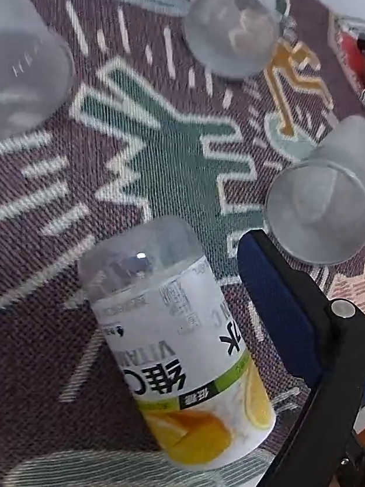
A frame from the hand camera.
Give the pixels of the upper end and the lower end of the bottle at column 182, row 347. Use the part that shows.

column 129, row 229 and column 236, row 460

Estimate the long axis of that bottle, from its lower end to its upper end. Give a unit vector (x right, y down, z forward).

[-0.43, -0.90, 0.01]

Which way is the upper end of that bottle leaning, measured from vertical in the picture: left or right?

Left

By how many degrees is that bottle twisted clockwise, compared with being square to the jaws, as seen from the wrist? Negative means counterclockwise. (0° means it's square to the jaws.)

-28

